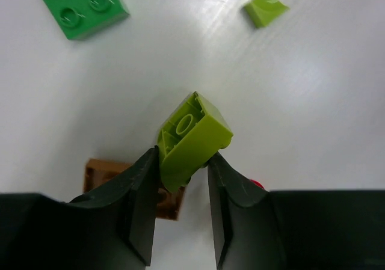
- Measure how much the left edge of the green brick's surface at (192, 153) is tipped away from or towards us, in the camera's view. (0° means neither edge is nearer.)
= 5° towards us
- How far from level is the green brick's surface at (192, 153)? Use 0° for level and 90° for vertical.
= 11°
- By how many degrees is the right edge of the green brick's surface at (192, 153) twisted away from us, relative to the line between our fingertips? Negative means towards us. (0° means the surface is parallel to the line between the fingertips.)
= 4
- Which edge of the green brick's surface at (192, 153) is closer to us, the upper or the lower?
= the upper edge
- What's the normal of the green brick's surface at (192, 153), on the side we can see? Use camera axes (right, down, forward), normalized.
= [0.07, 0.53, -0.85]
